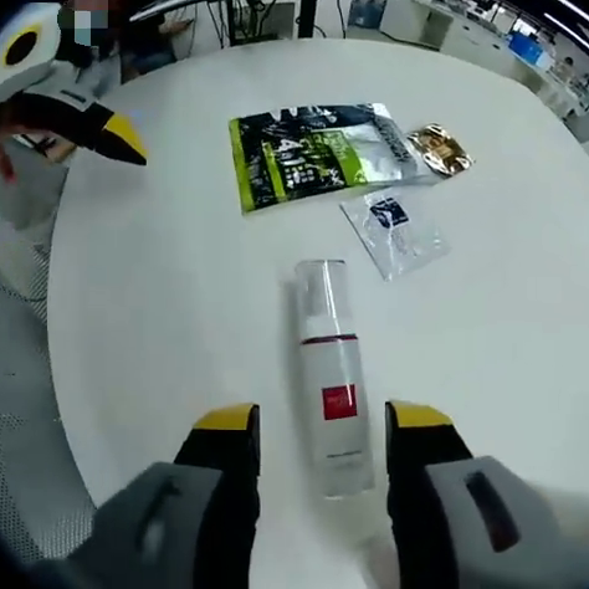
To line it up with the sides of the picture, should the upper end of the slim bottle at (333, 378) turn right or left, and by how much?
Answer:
turn it 8 degrees right
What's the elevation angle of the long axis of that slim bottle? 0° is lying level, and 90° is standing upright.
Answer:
0 degrees
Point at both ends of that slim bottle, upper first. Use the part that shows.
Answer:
(316, 260) and (350, 495)
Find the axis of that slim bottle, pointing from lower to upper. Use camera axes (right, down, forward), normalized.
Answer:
(-0.11, -0.95, 0.29)
